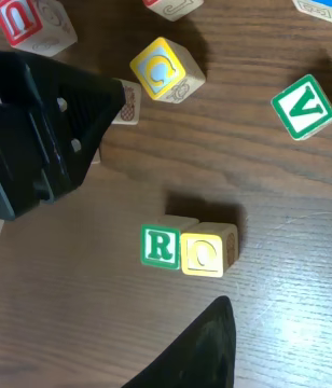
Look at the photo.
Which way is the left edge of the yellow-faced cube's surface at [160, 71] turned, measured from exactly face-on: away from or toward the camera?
Away

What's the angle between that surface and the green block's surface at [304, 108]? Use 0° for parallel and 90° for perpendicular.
2°

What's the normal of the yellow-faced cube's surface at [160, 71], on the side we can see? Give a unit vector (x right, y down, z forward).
[-0.54, 0.17, -0.82]

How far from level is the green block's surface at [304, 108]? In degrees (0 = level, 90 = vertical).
0°

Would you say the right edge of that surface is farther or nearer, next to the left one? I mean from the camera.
Nearer

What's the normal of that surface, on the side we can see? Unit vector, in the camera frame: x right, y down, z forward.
[-0.52, 0.16, -0.84]

